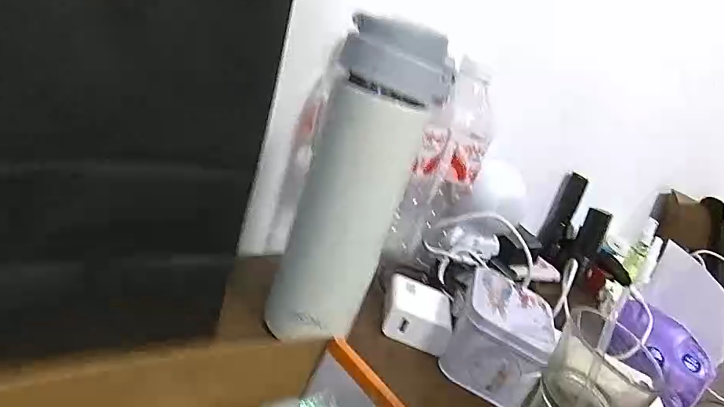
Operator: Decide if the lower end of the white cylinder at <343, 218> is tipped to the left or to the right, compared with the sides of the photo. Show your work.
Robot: Ends: lower <298, 346>; upper <382, 90>
Result: left
